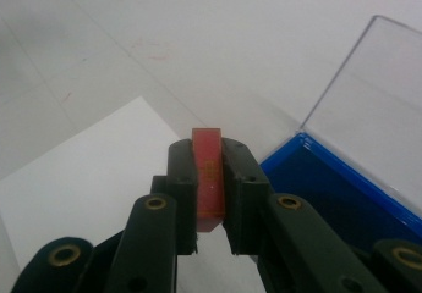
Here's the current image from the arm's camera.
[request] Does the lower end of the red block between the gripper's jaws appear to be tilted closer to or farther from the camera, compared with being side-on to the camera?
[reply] closer to the camera
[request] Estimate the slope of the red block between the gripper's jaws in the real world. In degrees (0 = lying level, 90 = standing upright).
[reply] 4°
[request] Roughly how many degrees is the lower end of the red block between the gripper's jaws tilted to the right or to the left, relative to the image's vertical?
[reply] 4° to the right
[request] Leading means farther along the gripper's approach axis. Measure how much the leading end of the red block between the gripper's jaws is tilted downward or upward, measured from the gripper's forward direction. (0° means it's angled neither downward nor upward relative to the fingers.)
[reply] 43° upward
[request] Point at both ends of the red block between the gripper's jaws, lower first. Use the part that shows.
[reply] column 213, row 231 and column 205, row 128
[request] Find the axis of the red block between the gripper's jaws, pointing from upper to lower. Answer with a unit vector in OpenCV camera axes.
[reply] (0.07, 0.88, -0.47)
